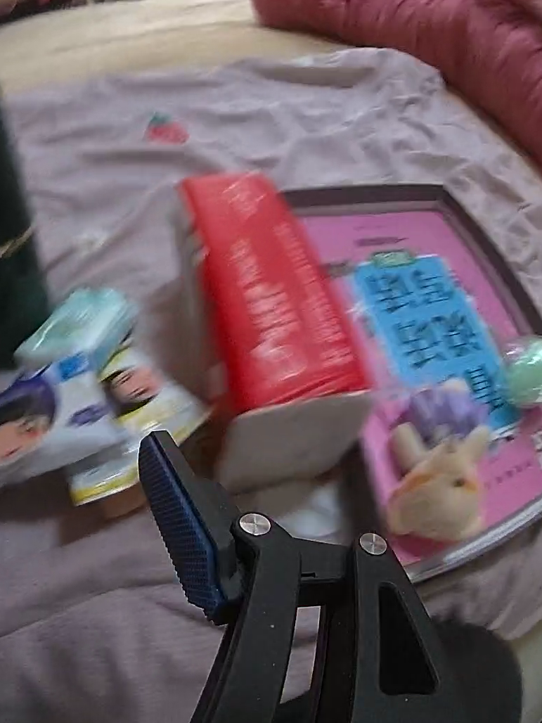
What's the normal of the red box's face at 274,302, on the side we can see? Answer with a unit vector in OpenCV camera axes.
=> [0.16, -0.59, -0.79]
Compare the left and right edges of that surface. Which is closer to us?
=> left
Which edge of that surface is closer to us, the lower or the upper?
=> lower
